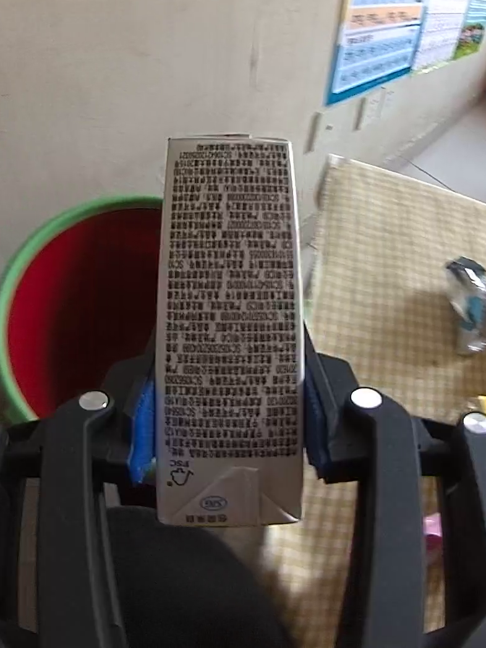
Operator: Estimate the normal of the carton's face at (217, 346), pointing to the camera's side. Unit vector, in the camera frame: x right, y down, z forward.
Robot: x=0.01, y=-0.09, z=-1.00
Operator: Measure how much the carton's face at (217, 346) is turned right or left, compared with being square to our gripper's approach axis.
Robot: Left by 3°.
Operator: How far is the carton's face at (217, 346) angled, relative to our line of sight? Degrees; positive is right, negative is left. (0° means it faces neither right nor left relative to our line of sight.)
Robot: -3
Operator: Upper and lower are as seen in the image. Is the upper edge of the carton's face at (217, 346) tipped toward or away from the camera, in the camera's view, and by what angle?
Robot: Away from the camera by 2°.
